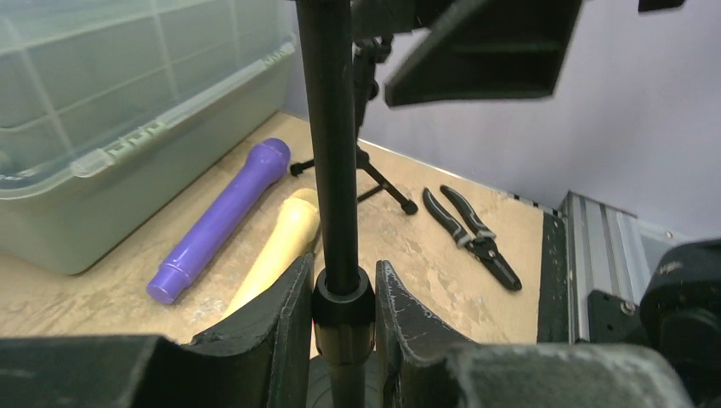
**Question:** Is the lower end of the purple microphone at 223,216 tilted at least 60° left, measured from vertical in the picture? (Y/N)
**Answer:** N

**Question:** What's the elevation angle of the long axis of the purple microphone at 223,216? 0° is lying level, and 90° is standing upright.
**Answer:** 4°

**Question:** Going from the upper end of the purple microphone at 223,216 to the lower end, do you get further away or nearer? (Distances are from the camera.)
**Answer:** nearer

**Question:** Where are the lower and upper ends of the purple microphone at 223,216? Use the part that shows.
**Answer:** 158,301 and 281,140

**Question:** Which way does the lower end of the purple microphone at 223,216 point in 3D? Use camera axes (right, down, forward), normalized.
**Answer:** (-0.25, 0.65, -0.72)

